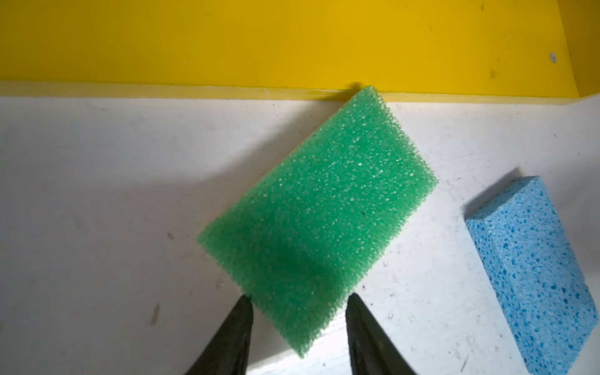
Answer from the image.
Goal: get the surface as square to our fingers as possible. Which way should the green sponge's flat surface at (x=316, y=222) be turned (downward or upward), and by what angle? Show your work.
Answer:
Normal (right, down, forward): (0.26, -0.12, -0.96)
Fingers: (-0.02, -0.47, 0.88)
Result: turn it 35 degrees downward
